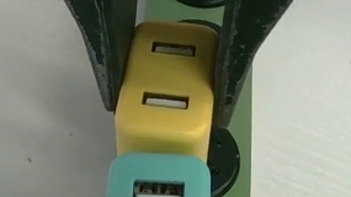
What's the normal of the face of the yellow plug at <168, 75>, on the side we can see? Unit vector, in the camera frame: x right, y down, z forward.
[0.08, -0.50, -0.86]

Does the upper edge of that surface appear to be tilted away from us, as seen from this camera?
yes

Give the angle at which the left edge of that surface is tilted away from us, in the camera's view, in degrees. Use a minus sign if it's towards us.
-4

